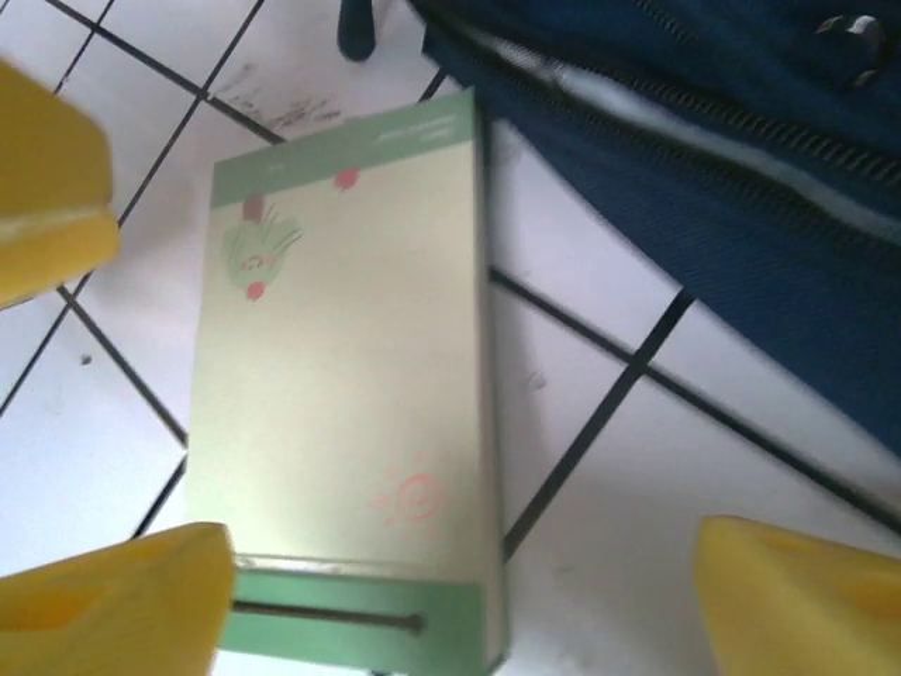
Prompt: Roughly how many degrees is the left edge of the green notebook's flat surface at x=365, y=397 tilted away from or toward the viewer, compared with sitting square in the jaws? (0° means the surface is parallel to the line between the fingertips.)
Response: 23° away.

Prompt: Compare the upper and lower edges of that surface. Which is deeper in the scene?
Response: Upper.

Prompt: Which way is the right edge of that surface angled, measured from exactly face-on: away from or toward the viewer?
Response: Toward.

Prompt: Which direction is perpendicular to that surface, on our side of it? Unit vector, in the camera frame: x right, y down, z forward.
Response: x=-0.40, y=-0.22, z=-0.89

